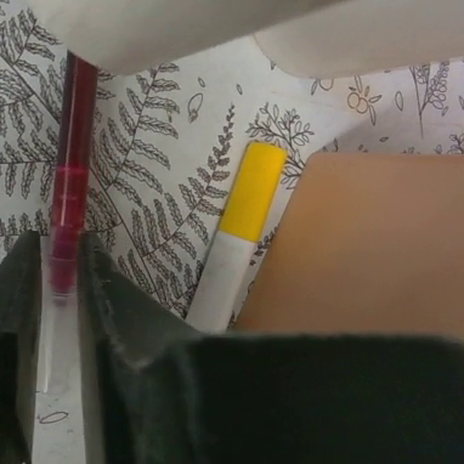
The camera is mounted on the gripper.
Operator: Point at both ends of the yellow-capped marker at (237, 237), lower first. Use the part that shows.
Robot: (202, 331) and (272, 144)
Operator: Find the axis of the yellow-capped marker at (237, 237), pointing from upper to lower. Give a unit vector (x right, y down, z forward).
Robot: (-0.35, 0.94, -0.02)
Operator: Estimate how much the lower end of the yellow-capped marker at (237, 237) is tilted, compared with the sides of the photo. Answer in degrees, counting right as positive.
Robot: -20
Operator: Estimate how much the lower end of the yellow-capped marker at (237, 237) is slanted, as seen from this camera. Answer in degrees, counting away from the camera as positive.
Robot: -1
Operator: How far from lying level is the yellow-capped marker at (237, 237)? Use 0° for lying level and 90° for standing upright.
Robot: 0°
